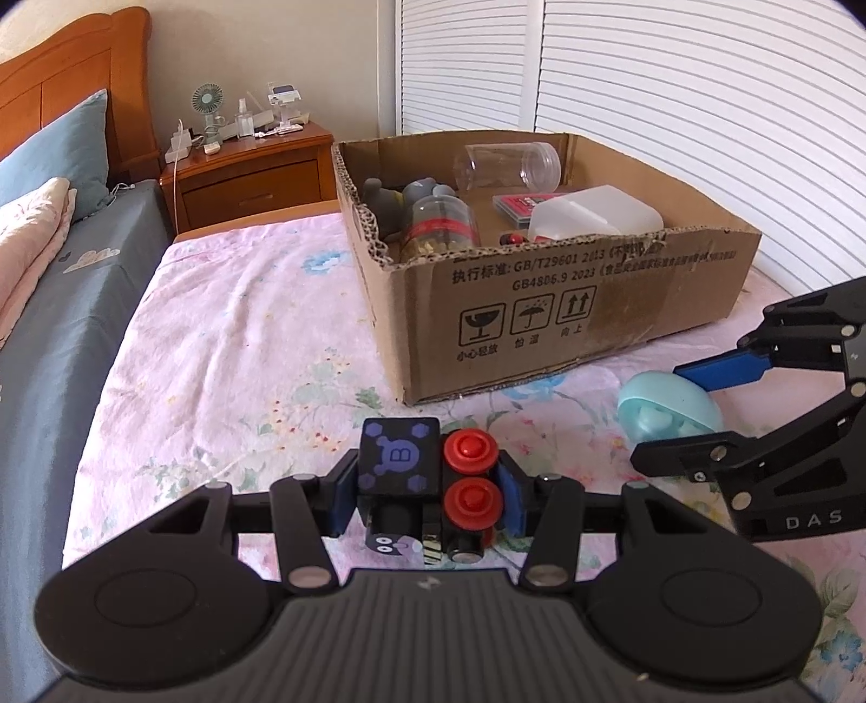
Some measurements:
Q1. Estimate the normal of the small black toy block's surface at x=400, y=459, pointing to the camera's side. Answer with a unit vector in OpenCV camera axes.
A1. x=-0.02, y=-0.74, z=-0.67

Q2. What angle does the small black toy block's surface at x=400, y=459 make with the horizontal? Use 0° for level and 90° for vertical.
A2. 2 deg

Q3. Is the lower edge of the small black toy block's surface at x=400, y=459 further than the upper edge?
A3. no

